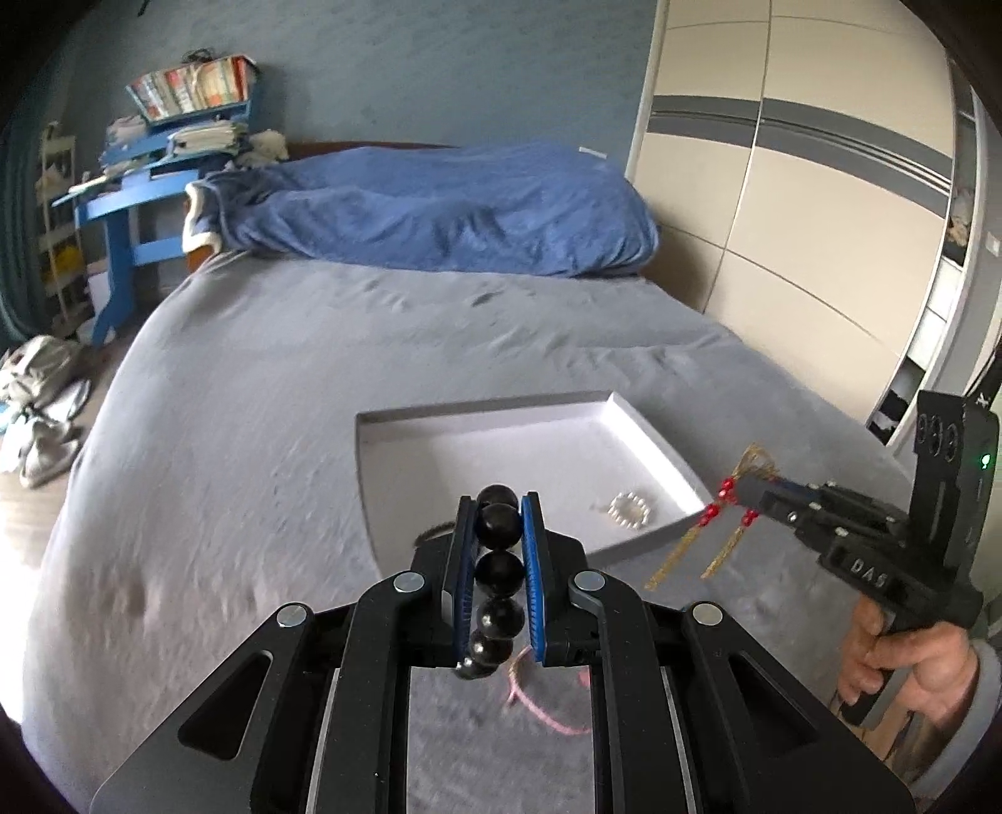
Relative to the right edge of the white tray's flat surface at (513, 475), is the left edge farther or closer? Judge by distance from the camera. Closer.
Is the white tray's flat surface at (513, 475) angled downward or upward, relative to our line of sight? Up.
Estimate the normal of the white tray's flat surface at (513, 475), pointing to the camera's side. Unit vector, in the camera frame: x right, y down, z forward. [0.15, -0.81, -0.56]
